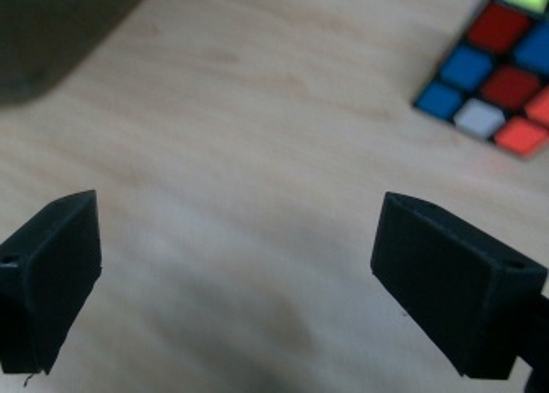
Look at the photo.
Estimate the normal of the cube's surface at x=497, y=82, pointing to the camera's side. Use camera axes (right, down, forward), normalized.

[-0.48, 0.67, -0.57]

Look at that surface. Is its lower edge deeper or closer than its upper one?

Deeper

